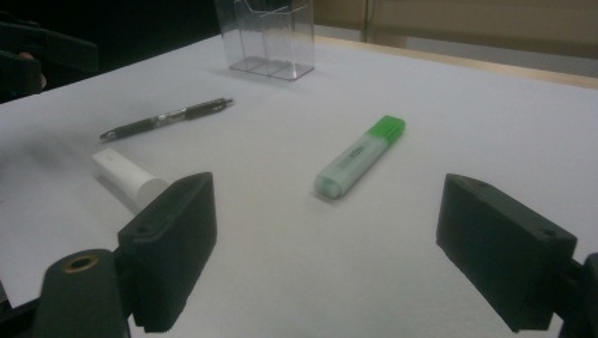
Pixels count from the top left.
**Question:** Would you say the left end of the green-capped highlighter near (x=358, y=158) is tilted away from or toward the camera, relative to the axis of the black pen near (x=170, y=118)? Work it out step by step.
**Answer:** Ends: left (x=319, y=197); right (x=399, y=117)
Axis, right to left (right, down, forward): x=-0.62, y=0.52, z=-0.59
Other ends: left (x=99, y=138); right (x=233, y=101)
Other axis, right to left: x=-0.88, y=0.34, z=-0.33
Result: toward the camera

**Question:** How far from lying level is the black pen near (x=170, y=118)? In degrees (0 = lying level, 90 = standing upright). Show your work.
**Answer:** Ends: right (x=233, y=101); left (x=99, y=138)
Axis, left to right (right, down, forward): x=0.88, y=-0.34, z=0.33
Up: x=-0.06, y=-0.78, z=-0.62
Result: 0 degrees

